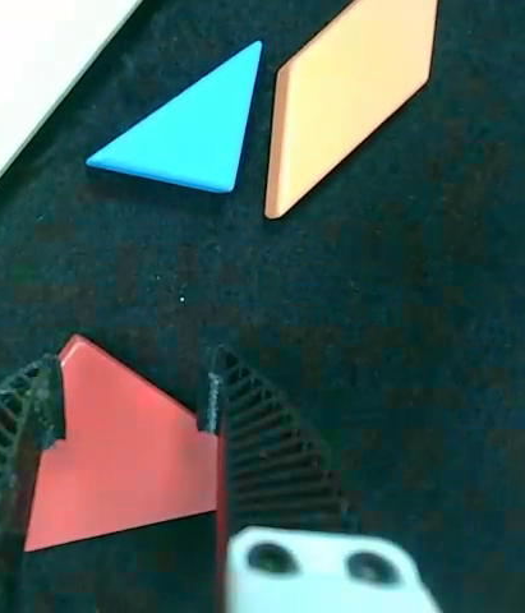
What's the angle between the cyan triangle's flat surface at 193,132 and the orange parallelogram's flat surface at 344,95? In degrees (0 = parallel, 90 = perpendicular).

3°

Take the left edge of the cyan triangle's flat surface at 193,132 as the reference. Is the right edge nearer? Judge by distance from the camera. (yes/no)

no

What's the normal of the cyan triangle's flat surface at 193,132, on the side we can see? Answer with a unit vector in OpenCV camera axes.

(0.37, 0.13, -0.92)

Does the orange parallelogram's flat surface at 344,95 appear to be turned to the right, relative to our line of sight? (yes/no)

yes

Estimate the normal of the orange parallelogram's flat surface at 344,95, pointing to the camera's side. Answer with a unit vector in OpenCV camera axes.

(0.39, 0.17, -0.90)

